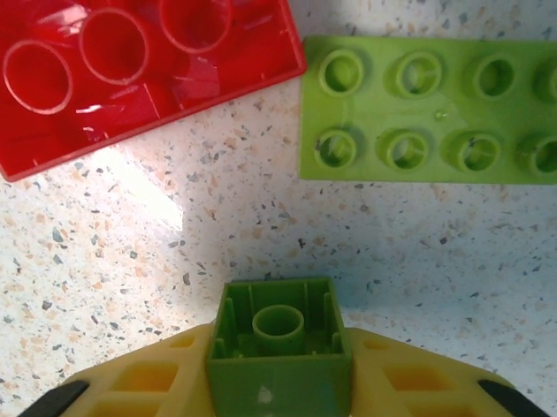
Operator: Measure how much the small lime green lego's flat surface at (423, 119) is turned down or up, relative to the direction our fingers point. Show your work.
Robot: Normal (right, down, forward): [0.01, 0.30, -0.96]
Fingers: [0.00, -0.42, 0.91]
Result: Up by 8°
